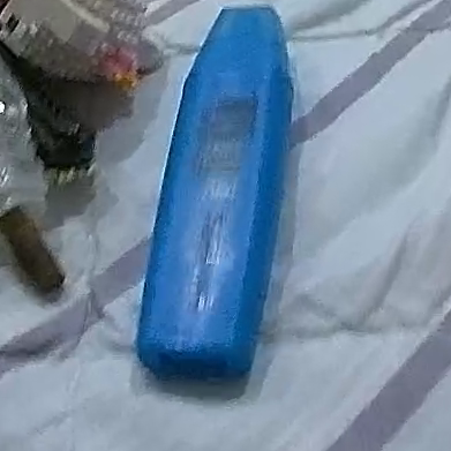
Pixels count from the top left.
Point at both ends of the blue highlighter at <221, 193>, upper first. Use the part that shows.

<254, 4> and <188, 382>

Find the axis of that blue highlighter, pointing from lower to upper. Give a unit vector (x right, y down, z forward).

(0.13, -0.81, 0.57)

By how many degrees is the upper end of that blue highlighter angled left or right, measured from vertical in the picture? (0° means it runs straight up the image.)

10° right.

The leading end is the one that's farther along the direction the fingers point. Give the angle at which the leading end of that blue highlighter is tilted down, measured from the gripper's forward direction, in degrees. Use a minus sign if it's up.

-31

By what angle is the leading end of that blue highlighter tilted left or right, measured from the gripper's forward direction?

9° right.

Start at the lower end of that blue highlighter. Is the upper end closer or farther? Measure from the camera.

Farther.

